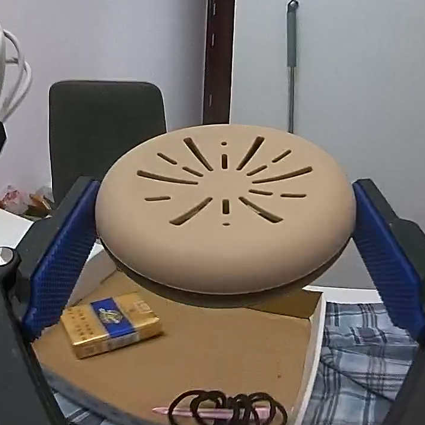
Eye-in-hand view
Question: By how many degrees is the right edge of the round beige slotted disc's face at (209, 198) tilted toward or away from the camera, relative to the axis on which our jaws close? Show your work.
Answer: Normal (right, down, forward): x=-0.04, y=-0.77, z=-0.63
Line between the fingertips: x=1.00, y=0.01, z=-0.02
Result: Toward the camera by 2 degrees.

